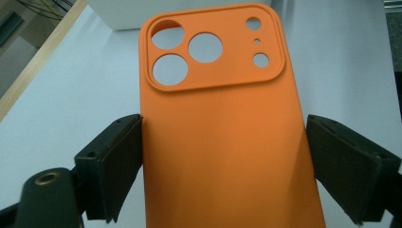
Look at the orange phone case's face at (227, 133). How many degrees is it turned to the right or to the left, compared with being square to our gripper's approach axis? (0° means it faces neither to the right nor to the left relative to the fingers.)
2° left.
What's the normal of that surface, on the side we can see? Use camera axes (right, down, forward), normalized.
(-0.04, -0.20, -0.98)
